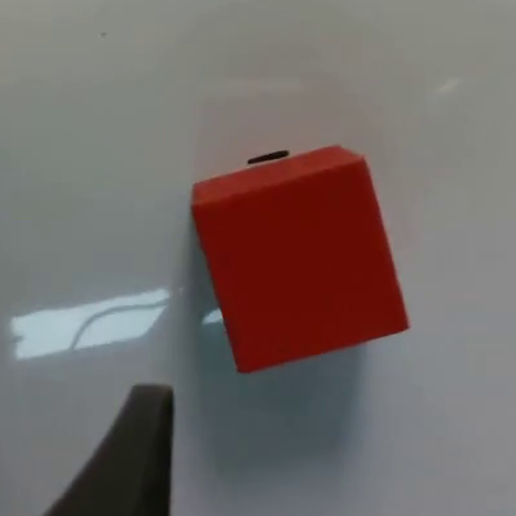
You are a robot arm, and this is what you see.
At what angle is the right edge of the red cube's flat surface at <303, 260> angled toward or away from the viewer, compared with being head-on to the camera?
away by 6 deg
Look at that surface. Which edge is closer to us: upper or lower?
upper
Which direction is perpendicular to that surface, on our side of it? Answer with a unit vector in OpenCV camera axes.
[0.05, 0.18, -0.98]
